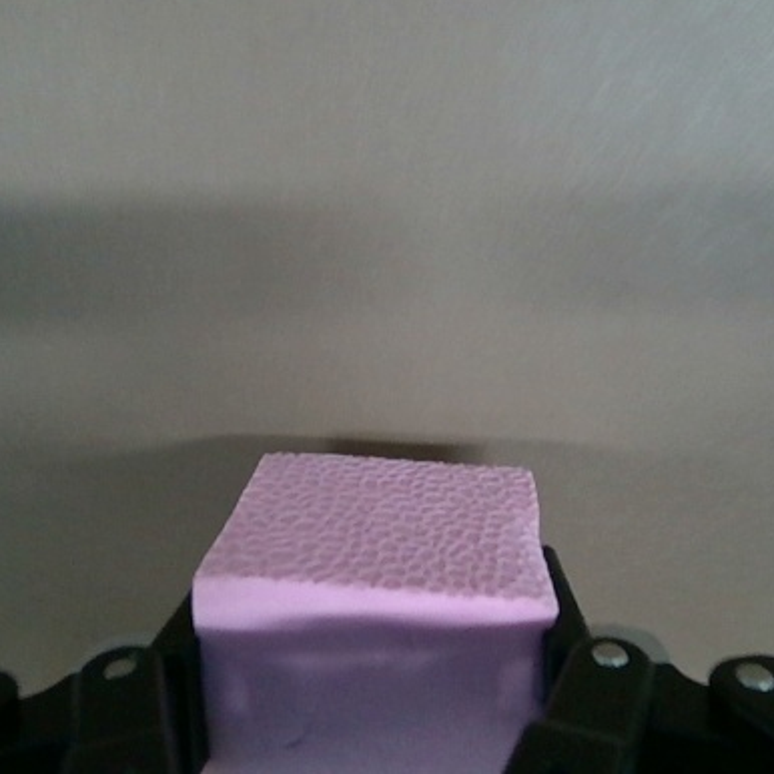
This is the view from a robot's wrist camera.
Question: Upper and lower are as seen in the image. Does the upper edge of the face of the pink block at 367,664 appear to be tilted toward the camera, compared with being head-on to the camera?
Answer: Yes.

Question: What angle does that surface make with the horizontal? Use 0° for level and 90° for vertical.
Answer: 3 degrees.

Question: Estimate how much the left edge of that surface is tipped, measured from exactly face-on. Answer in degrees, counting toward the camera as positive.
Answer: -5

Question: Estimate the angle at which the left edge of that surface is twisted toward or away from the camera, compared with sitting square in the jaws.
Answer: 0 degrees.

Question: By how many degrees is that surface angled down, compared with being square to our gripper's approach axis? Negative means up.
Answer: 1

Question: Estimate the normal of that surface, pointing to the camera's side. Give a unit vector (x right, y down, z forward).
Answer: x=-0.06, y=0.25, z=-0.97

